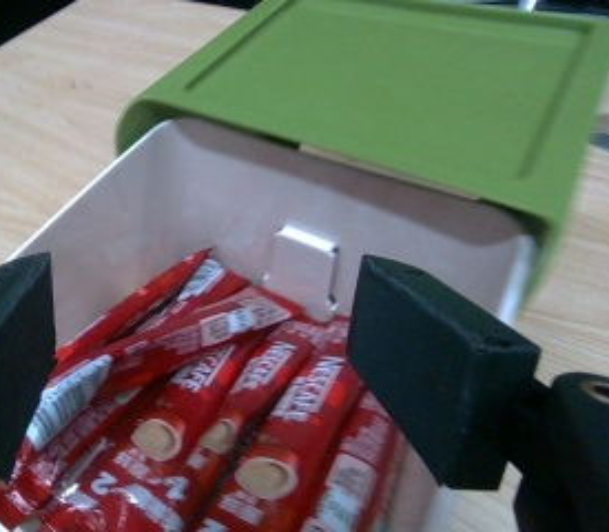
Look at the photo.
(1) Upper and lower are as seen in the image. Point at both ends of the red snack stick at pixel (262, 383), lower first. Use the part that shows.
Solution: (210, 451) and (312, 316)
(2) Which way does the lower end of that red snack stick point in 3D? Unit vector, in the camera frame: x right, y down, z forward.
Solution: [-0.37, 0.44, -0.82]
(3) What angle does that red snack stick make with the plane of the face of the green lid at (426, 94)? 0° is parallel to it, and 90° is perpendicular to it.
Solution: 16 degrees
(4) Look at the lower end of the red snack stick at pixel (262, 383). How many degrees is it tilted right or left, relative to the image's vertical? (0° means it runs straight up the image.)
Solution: left by 37 degrees
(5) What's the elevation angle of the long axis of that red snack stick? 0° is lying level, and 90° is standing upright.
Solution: 17 degrees
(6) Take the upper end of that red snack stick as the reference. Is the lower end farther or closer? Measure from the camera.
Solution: closer
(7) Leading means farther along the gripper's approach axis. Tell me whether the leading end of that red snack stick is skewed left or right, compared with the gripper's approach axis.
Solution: right
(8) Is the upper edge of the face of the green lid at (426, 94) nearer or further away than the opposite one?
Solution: further away
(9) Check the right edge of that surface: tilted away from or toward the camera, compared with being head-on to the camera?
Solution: away
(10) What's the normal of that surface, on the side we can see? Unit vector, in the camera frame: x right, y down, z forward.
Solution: [0.11, -0.67, -0.73]
